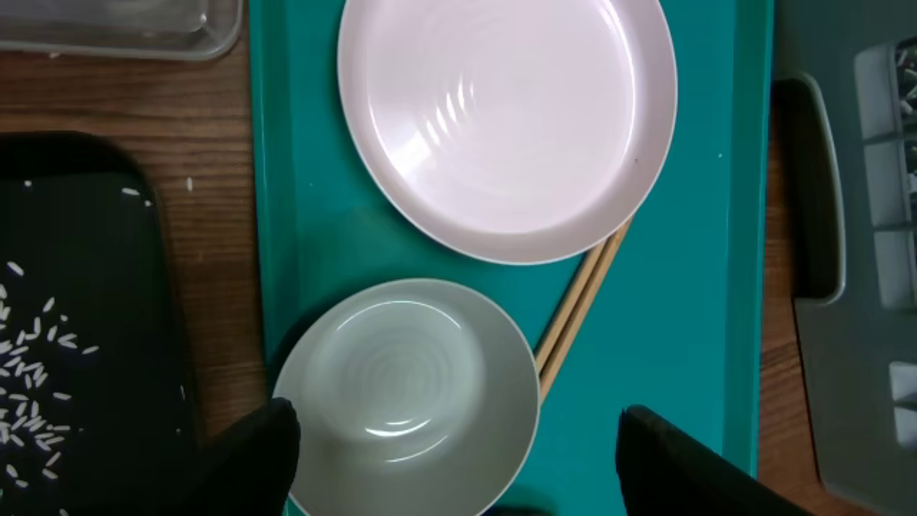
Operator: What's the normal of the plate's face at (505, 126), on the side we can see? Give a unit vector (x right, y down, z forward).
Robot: [0.31, 0.06, -0.95]
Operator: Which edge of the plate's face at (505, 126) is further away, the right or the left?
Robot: The right edge.
